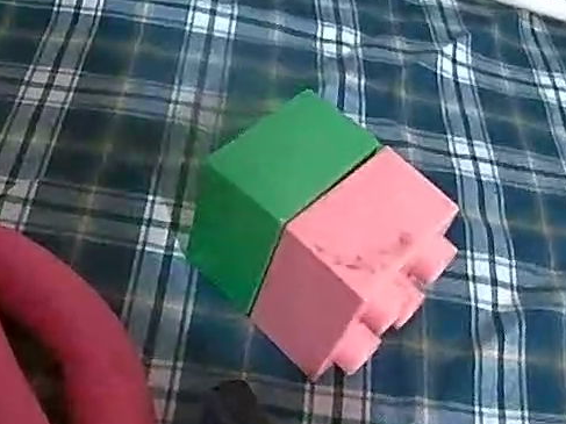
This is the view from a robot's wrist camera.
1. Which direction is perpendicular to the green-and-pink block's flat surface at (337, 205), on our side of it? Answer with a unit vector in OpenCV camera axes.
x=0.23, y=-0.60, z=-0.77
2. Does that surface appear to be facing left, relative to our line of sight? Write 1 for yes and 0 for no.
0
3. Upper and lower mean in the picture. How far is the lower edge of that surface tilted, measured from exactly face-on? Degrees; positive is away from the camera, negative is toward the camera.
-40
